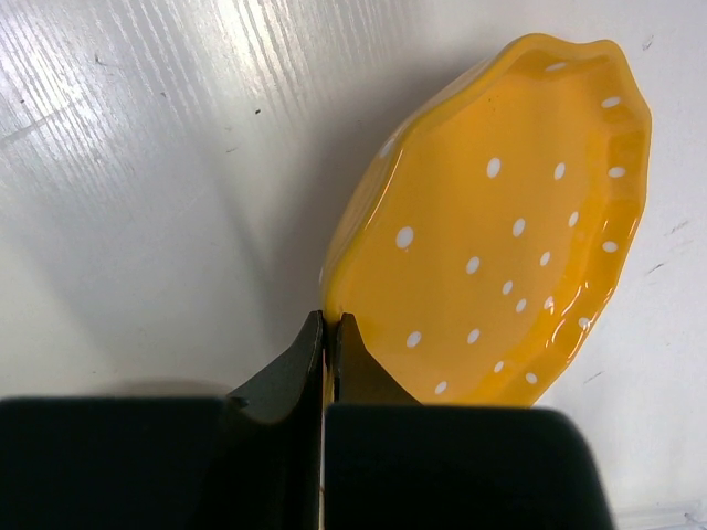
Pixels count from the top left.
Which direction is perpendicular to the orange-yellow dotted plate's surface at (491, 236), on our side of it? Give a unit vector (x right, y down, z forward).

x=0.49, y=0.38, z=-0.79

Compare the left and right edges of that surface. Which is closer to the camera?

the left edge

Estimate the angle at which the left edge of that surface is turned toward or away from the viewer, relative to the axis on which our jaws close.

toward the viewer by 30°

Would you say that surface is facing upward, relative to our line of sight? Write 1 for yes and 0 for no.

0

